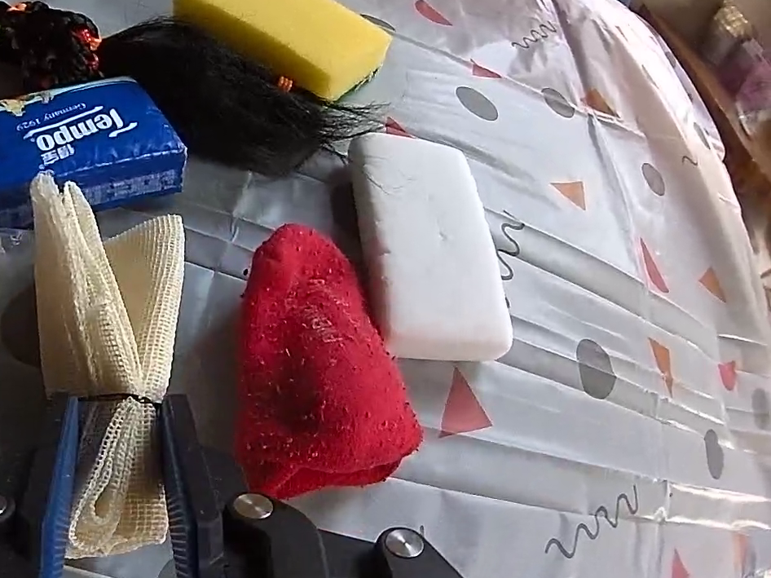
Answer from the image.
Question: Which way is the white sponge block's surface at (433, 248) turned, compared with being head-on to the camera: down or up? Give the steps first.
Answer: Normal (right, down, forward): [0.39, -0.47, -0.79]
Result: Up.

